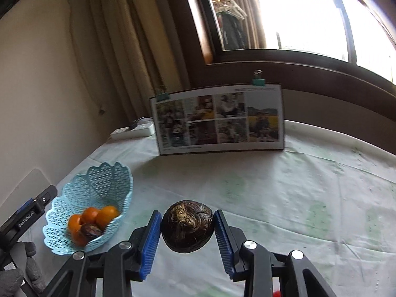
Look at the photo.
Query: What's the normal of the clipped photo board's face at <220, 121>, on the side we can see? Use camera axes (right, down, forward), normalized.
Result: [-0.22, 0.26, -0.94]
